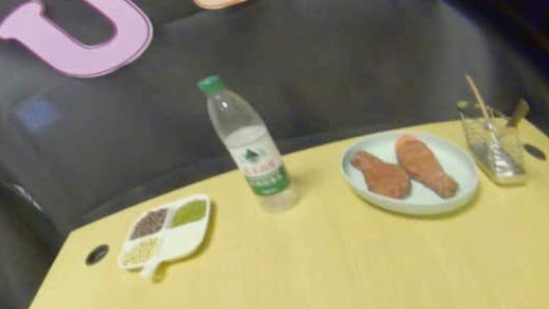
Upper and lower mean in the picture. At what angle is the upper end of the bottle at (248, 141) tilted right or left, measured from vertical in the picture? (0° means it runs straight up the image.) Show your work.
Ends: upper (207, 77); lower (282, 210)
Result: left by 29°

